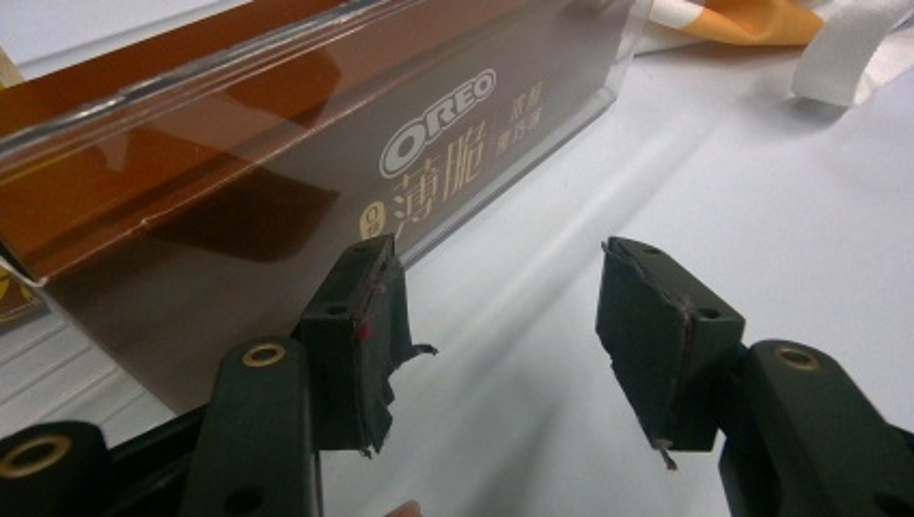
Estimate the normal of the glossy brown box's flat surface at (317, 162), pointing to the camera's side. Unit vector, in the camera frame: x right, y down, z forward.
x=0.76, y=0.53, z=-0.39
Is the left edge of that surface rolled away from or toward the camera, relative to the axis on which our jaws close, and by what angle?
49° toward
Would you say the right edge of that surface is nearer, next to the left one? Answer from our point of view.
nope
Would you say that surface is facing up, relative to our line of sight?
nope
